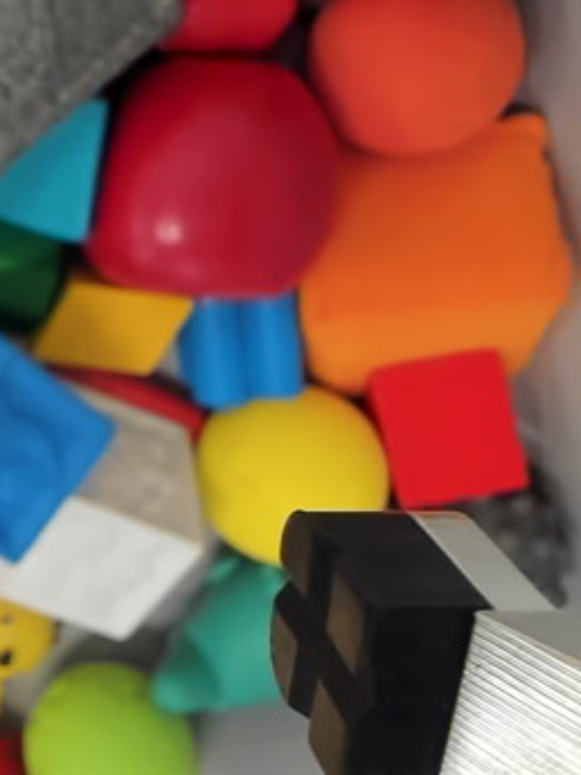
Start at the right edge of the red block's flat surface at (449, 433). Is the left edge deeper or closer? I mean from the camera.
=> closer
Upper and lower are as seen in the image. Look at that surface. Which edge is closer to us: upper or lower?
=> upper
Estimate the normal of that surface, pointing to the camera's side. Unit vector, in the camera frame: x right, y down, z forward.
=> x=0.17, y=0.12, z=-0.98
